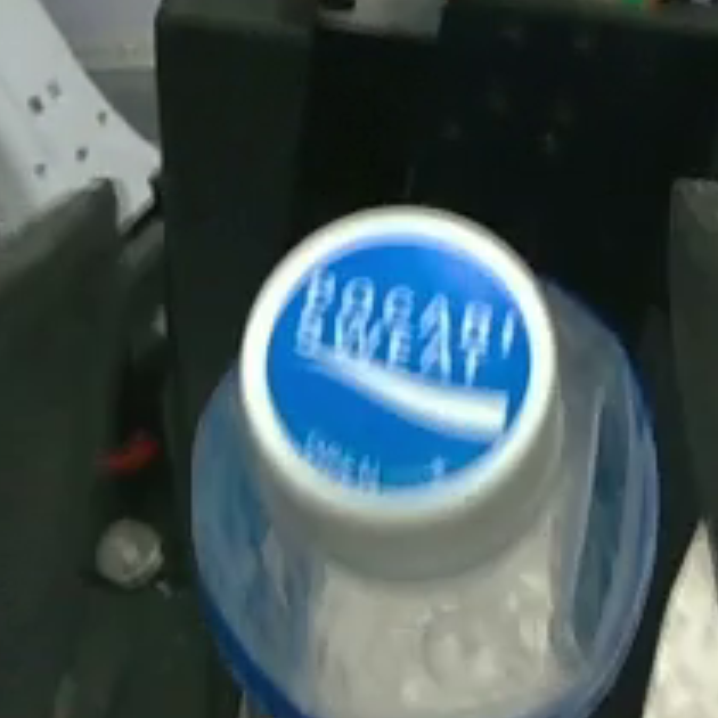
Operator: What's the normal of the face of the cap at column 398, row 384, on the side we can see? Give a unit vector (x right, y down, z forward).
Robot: (-0.10, -0.34, -0.94)
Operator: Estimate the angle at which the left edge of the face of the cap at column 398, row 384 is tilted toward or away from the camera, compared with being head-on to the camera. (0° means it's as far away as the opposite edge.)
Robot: away by 5°
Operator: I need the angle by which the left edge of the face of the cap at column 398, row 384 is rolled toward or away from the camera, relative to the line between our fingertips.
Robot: away by 2°
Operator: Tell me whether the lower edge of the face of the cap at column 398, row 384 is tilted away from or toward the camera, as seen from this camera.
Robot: toward
